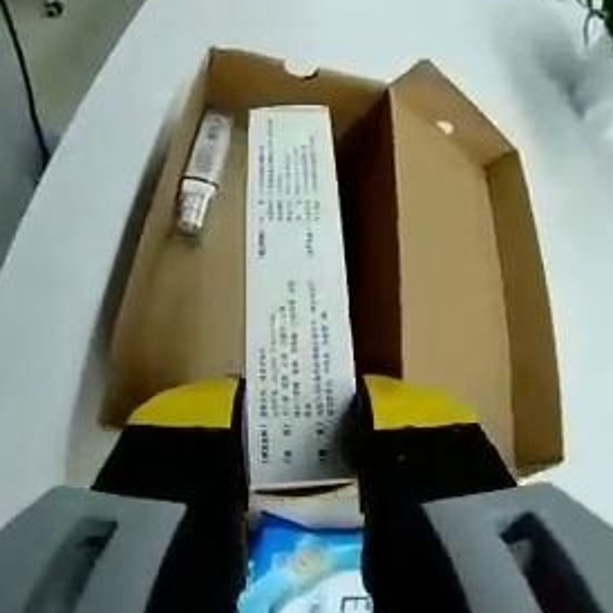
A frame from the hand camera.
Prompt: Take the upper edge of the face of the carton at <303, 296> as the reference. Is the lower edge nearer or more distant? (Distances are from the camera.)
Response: Nearer

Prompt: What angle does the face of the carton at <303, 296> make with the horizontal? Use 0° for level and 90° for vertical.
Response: 10 deg

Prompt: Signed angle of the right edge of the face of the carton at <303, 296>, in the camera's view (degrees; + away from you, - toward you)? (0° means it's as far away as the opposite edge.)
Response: 3

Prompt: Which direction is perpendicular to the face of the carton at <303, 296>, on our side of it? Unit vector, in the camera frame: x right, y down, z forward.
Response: x=0.06, y=-0.33, z=-0.94

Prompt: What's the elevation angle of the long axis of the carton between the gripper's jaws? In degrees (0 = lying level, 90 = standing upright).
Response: 2 deg

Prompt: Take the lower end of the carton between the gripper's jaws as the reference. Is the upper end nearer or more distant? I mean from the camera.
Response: More distant

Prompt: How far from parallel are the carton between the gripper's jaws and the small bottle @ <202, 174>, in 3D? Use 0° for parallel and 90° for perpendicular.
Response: 10 deg

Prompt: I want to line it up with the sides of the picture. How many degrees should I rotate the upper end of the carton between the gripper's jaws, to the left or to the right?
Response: Turn it right by 1 deg

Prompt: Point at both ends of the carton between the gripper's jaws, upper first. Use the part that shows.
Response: <293, 105> and <302, 493>

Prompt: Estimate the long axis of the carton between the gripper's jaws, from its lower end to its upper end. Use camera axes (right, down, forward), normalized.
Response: x=-0.03, y=-0.94, z=0.33

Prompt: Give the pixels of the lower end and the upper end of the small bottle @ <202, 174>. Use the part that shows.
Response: <185, 234> and <222, 114>

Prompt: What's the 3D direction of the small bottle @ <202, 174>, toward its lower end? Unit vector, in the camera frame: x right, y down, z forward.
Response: x=-0.14, y=0.94, z=-0.31

